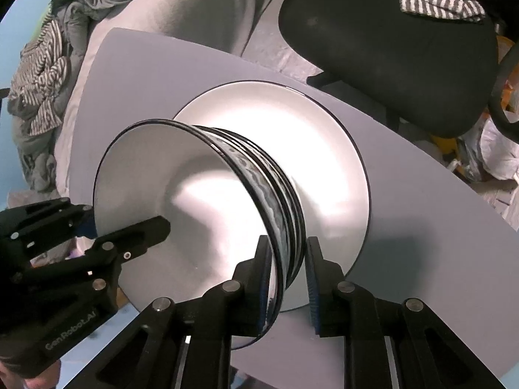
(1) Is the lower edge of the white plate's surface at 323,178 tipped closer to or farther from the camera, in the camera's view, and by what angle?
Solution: Farther by 2°
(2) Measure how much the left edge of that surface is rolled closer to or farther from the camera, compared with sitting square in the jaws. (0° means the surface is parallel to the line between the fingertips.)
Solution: Farther by 11°
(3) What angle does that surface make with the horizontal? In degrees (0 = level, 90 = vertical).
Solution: 7°
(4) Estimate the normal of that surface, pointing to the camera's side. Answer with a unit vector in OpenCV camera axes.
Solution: x=-0.30, y=0.10, z=-0.95
